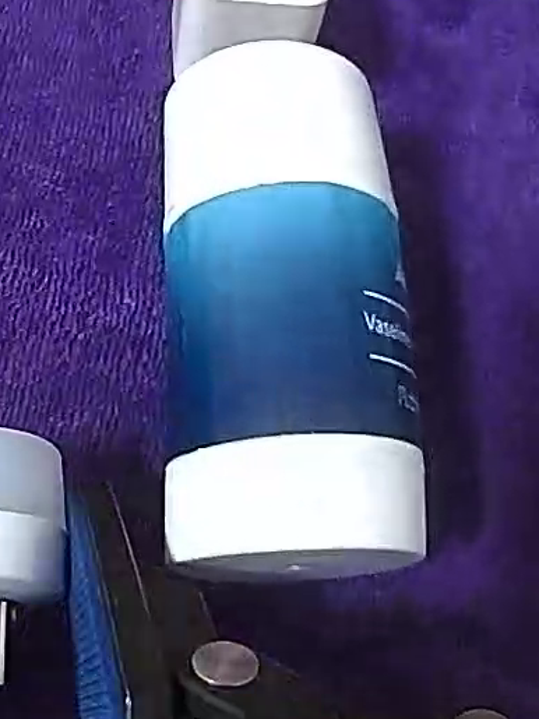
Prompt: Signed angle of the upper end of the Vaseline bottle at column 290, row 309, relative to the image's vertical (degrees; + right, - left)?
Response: -4

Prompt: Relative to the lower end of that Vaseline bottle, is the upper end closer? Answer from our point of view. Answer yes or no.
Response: No.

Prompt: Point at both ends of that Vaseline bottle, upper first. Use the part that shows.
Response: column 260, row 37 and column 300, row 582

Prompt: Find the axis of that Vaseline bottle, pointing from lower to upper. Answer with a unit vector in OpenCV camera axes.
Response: x=-0.05, y=-0.94, z=0.33

